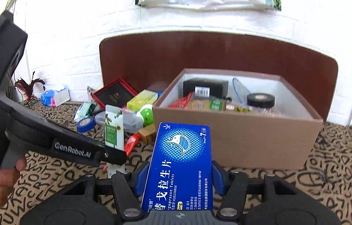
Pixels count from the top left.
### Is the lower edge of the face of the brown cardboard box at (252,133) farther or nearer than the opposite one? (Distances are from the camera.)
Farther

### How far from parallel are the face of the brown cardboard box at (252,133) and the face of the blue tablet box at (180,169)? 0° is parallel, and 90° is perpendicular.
82°

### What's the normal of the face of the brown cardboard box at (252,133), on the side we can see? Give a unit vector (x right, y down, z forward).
(-0.24, 0.49, -0.84)

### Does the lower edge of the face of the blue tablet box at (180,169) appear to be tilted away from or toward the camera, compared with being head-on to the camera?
Toward

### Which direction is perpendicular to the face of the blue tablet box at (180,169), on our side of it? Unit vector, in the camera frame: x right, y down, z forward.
(-0.01, -0.78, -0.63)

